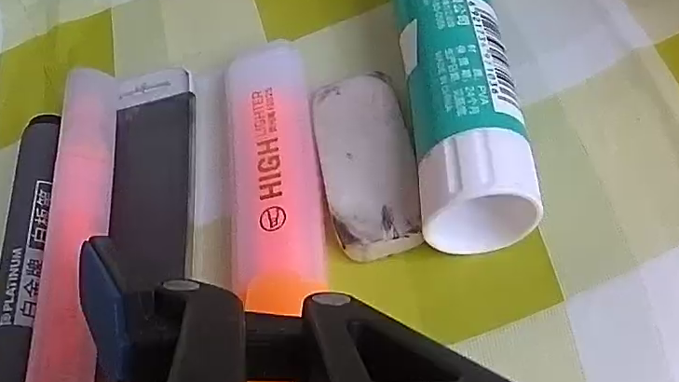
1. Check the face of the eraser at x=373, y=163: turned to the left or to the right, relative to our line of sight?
Left
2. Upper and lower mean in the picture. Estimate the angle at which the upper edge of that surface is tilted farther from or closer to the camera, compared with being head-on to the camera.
Farther by 32 degrees
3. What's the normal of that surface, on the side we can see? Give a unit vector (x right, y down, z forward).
x=-0.20, y=-0.50, z=-0.84
